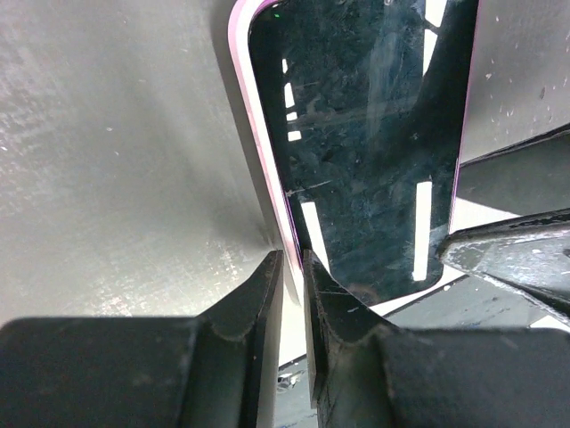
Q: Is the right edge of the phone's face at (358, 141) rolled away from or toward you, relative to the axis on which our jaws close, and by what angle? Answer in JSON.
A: {"direction": "away", "degrees": 16}
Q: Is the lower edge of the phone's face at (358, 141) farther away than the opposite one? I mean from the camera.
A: Yep
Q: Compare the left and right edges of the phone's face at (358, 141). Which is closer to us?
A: The left edge
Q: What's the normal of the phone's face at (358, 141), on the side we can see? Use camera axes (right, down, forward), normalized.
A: x=0.24, y=0.53, z=-0.81
